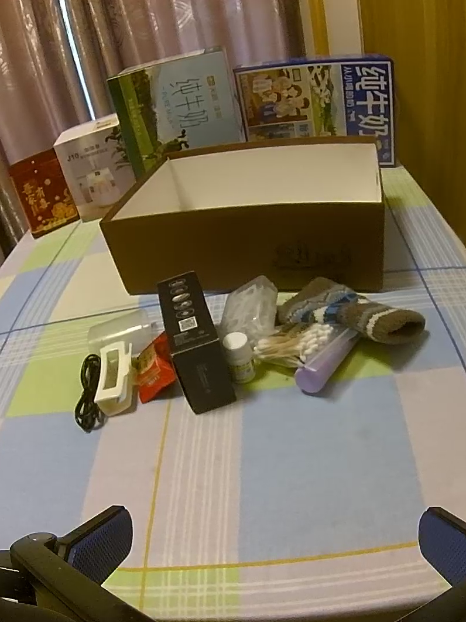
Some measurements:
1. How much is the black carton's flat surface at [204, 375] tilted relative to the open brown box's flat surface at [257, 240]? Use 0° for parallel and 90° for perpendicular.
28°
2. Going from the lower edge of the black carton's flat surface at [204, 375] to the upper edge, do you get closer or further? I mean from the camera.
closer
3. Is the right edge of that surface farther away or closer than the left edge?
farther away
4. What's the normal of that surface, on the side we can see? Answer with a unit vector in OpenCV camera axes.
(0.24, 0.53, -0.81)
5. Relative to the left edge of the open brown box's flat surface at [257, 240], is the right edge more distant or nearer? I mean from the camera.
nearer
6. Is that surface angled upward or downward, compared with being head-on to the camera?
downward
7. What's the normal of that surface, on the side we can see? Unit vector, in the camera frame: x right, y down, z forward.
(-0.22, 0.65, -0.73)
